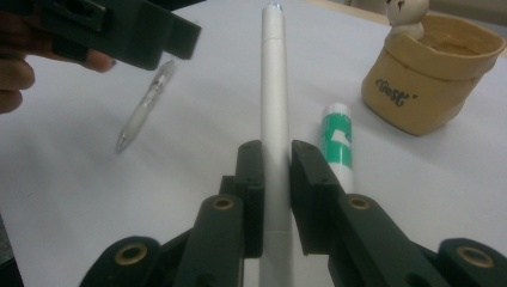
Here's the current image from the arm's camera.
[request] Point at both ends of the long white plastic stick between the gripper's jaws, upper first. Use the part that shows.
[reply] (272, 4) and (279, 286)
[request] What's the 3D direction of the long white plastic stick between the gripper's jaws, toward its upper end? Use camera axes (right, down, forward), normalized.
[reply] [0.01, -0.91, 0.41]
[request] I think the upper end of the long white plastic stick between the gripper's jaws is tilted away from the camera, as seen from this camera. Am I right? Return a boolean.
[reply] True
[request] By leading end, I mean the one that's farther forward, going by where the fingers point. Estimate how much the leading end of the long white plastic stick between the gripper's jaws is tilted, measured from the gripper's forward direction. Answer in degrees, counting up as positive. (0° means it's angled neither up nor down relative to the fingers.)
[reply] 48
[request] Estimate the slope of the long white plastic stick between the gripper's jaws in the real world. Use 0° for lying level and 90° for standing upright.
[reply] 20 degrees
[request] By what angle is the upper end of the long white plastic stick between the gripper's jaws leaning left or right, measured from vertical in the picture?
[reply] Left by 1 degree
